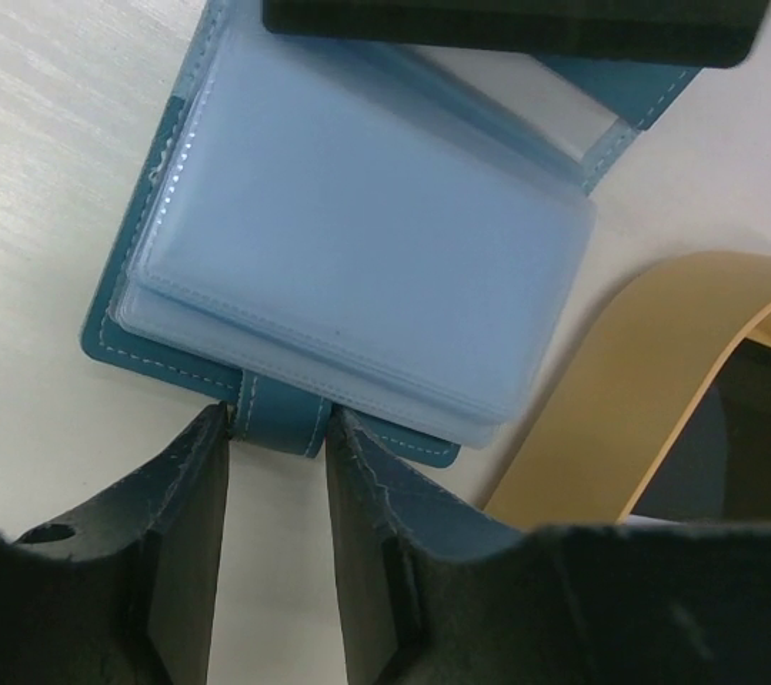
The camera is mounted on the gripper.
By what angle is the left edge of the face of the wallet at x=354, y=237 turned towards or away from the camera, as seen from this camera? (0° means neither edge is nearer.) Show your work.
Normal (right, down, forward): x=0.43, y=0.16, z=-0.89
Result: Towards the camera by 23°

